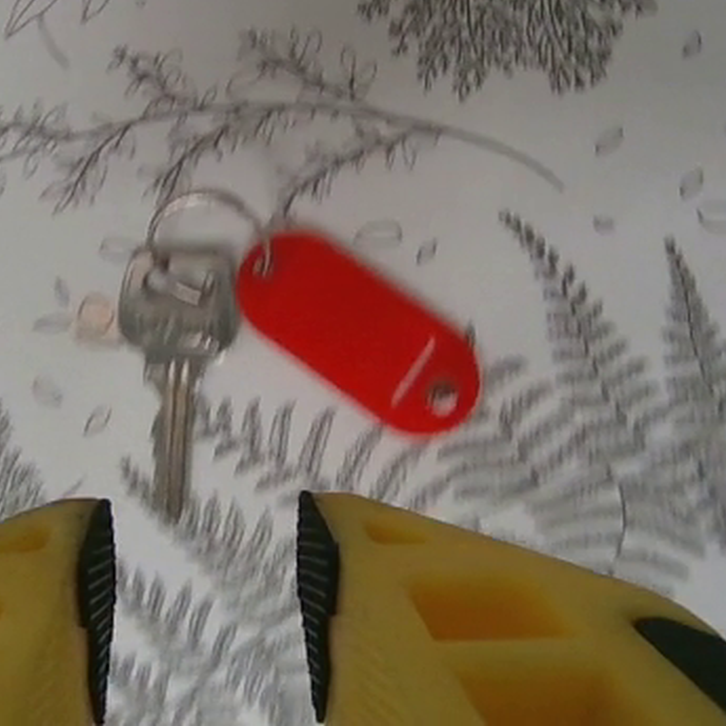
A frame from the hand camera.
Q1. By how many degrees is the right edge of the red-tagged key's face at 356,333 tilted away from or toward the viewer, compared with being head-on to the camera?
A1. 1 deg away from the viewer

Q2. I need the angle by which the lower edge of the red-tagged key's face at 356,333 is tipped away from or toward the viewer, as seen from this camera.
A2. 2 deg away from the viewer

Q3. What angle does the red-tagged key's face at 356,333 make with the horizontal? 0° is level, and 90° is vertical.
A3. 6 deg

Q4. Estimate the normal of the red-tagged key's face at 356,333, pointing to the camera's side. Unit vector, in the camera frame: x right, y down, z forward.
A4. (0.02, 0.06, -1.00)

